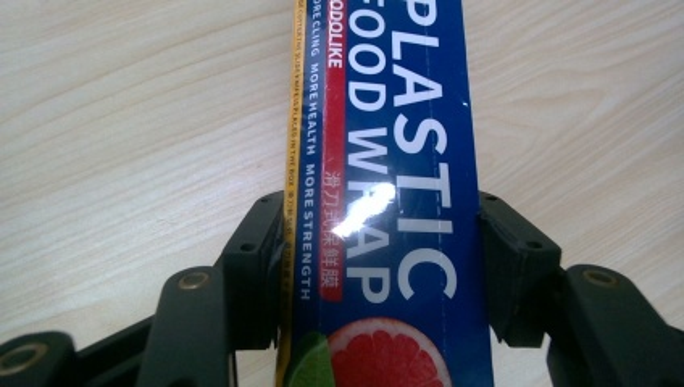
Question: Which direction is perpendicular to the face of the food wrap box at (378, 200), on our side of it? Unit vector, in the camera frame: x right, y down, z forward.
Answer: x=0.14, y=-0.27, z=-0.95

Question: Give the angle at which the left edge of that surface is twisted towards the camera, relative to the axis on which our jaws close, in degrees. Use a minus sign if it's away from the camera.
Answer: 8

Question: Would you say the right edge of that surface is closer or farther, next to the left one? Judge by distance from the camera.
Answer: farther

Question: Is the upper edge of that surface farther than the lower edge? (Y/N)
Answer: Y

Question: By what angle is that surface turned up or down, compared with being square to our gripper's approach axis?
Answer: up by 33 degrees

